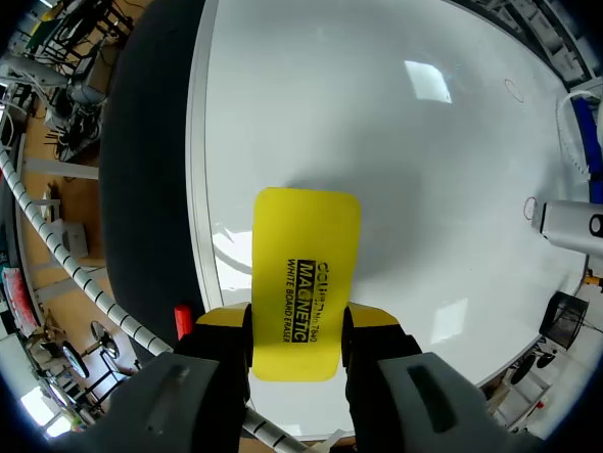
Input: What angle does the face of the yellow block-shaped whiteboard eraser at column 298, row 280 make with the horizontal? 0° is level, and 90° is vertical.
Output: 5°
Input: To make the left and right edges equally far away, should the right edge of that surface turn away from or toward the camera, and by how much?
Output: Turn it toward the camera by 3°
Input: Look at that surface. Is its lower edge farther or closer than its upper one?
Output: Farther
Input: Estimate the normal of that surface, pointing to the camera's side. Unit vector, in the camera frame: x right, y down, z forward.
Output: [0.06, 0.08, -0.99]
